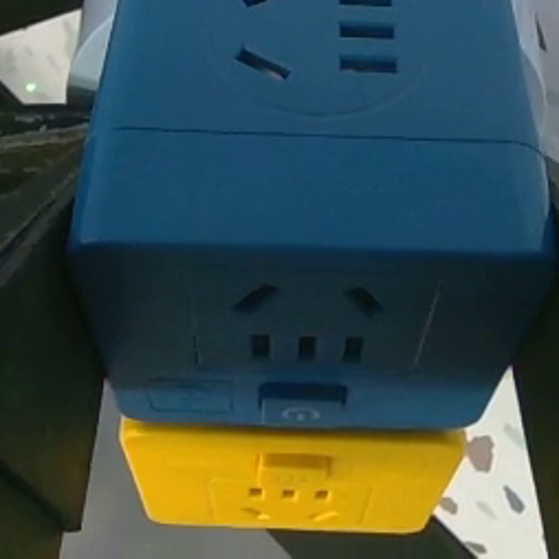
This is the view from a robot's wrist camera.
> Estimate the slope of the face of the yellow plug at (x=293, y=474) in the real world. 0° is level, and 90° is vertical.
41 deg
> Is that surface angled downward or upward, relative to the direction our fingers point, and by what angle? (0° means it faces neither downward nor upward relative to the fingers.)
Up by 9 deg
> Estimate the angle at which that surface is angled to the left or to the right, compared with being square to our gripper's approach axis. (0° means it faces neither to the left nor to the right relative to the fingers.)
Right by 1 deg
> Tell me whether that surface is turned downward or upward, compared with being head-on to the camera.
Down
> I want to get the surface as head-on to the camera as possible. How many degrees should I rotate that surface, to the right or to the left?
0 deg
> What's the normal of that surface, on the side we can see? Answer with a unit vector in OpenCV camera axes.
(-0.01, 0.83, -0.55)
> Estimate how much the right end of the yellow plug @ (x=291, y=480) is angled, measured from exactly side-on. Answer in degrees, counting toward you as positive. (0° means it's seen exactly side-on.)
-4
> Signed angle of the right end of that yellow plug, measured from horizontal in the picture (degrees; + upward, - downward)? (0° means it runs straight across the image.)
-1
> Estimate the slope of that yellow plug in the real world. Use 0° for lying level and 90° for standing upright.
40 deg
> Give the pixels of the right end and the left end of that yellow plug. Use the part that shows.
(x=466, y=483) and (x=116, y=476)
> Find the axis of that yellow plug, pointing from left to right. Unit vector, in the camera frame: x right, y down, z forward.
(1.00, 0.04, 0.05)
